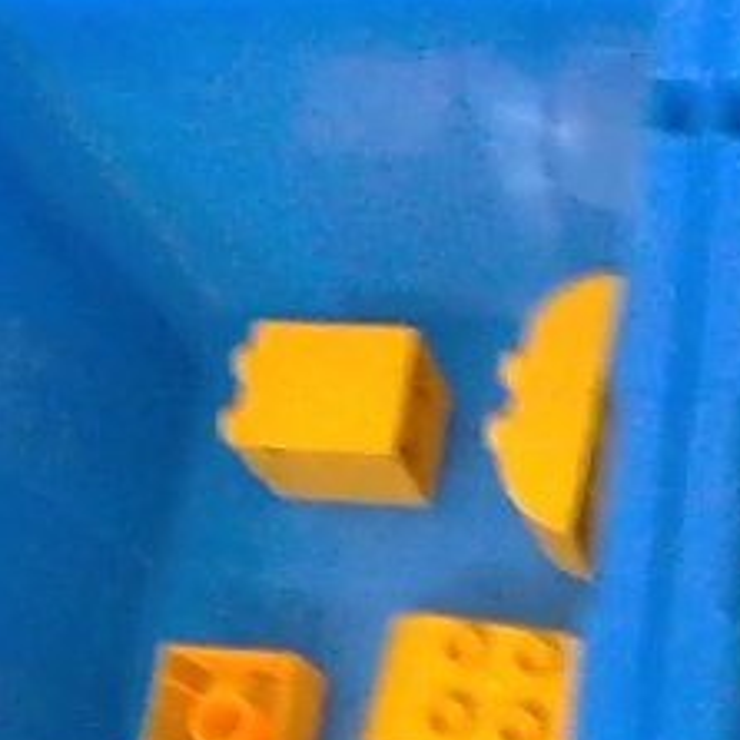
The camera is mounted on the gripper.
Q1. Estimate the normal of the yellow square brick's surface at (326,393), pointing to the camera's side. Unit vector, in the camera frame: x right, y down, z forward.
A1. (-0.30, -0.44, -0.85)

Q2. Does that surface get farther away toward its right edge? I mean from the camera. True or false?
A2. false

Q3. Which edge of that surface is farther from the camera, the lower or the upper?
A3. the upper edge

